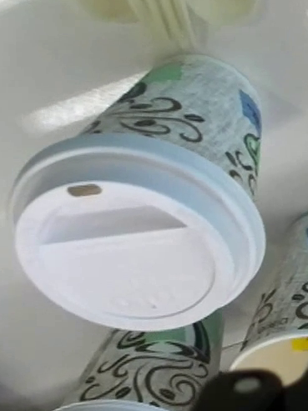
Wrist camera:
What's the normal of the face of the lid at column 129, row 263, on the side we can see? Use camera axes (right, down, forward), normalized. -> [-0.28, 0.57, -0.77]
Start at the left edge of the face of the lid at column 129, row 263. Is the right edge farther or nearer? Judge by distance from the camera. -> nearer
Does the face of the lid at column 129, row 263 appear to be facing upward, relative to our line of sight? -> no
